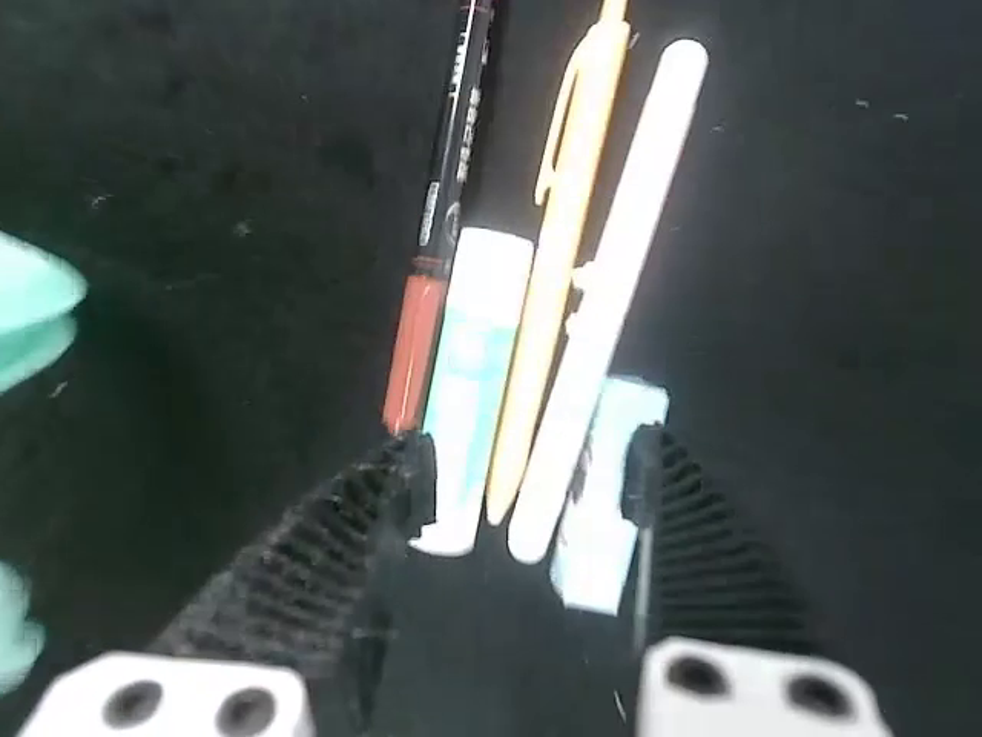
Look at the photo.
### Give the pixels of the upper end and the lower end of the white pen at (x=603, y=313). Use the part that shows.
(x=694, y=41) and (x=520, y=561)

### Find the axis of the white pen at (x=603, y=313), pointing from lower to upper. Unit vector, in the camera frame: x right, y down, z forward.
x=0.31, y=-0.95, z=-0.06

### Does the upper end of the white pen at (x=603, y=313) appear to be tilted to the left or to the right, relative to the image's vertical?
Right

